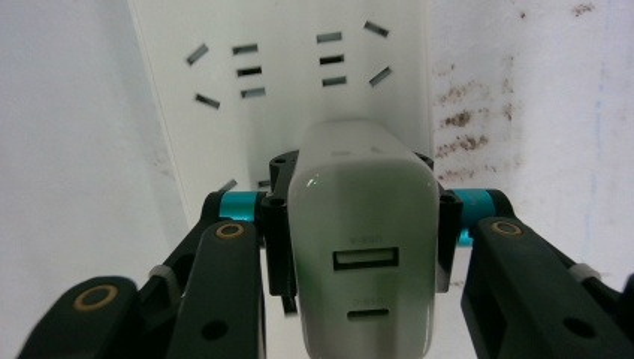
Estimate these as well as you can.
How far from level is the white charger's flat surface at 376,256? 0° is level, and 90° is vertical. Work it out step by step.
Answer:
Normal (right, down, forward): x=0.03, y=0.30, z=-0.95
Up: x=0.05, y=0.29, z=-0.96
Result: 1°
